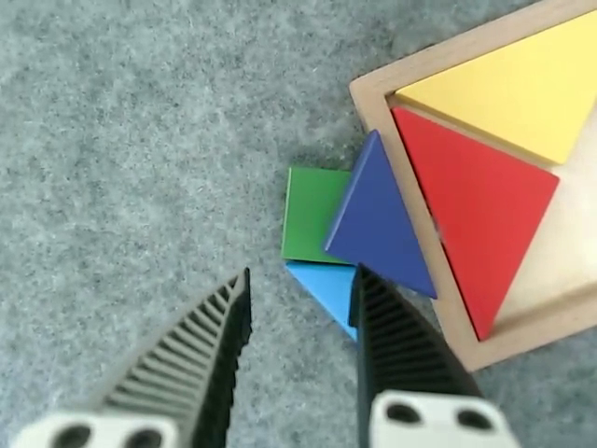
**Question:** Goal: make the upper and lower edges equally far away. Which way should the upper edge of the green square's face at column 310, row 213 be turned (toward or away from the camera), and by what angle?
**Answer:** Turn it toward the camera by 6°

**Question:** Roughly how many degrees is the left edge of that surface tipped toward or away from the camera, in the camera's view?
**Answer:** Toward the camera by 7°

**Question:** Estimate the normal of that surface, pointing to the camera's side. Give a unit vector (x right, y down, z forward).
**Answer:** x=0.09, y=-0.07, z=-0.99

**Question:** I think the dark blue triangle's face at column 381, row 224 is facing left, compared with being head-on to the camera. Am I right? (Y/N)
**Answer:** N

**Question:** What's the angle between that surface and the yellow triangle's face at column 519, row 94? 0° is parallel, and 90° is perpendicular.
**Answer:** 14°

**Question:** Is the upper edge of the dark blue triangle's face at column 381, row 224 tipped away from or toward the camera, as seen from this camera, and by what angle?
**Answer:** Toward the camera by 1°

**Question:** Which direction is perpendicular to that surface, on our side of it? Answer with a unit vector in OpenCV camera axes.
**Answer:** x=0.11, y=0.01, z=-0.99

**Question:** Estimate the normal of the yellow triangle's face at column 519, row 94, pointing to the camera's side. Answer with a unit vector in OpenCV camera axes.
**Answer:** x=-0.10, y=0.13, z=-0.99

